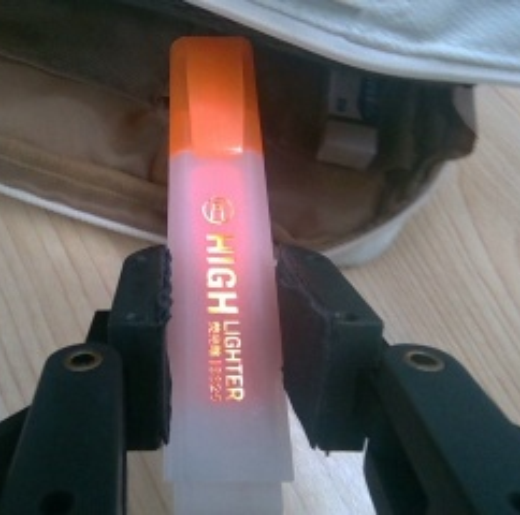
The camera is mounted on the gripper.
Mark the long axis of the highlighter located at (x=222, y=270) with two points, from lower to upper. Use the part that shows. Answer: (x=233, y=511) and (x=212, y=35)
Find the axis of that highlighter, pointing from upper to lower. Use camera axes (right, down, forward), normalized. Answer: [0.07, 0.94, -0.34]
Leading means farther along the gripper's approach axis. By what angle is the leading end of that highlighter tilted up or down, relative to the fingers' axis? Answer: 52 degrees up
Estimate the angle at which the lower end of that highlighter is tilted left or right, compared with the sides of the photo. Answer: 3 degrees right
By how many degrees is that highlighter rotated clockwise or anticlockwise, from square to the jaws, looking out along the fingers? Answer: 1 degree anticlockwise
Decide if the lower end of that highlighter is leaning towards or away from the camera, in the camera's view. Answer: towards
